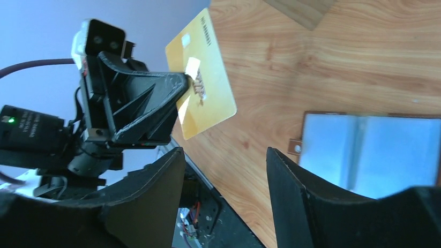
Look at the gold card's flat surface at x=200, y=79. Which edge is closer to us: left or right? The right edge
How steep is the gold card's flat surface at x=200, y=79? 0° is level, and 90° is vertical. 17 degrees
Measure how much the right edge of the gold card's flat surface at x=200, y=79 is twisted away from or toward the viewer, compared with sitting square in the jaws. Toward the viewer by 39 degrees
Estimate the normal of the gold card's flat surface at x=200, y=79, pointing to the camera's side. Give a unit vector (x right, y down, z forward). x=-0.66, y=-0.06, z=-0.75
